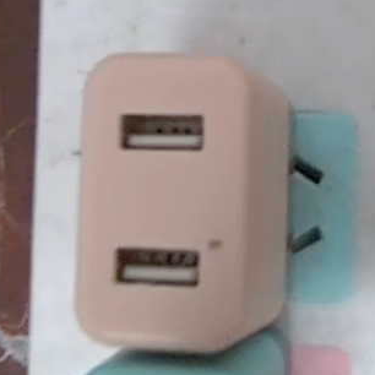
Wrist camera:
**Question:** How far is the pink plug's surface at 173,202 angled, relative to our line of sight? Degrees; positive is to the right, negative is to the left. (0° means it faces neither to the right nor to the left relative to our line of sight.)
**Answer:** -16

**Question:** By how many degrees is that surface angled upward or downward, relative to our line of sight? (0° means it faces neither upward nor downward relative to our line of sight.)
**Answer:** Down by 1 deg

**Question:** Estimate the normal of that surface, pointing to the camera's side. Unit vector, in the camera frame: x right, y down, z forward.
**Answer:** x=-0.26, y=0.00, z=-0.97

